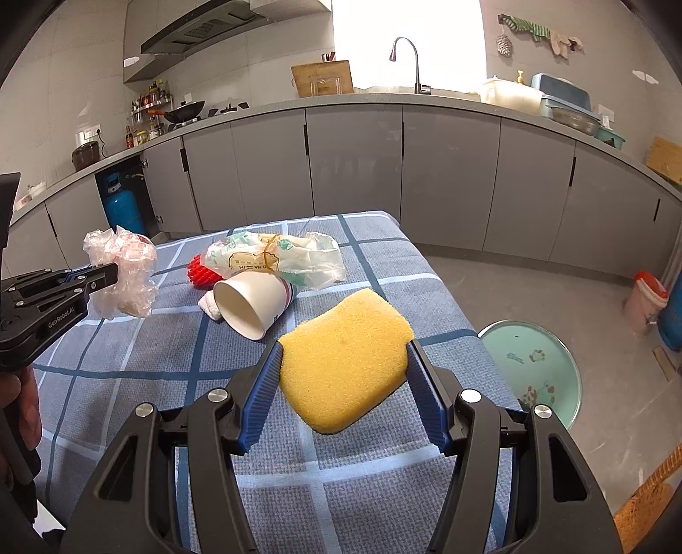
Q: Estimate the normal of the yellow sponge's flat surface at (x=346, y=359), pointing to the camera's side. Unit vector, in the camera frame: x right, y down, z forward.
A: (-0.04, -0.68, -0.74)
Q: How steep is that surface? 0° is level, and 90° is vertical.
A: 14 degrees
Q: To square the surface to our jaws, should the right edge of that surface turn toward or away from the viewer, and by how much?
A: turn it 2 degrees away from the viewer
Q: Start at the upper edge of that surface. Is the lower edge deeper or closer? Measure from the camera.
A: closer
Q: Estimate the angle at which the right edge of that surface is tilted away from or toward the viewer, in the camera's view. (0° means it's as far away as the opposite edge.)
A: 1 degree toward
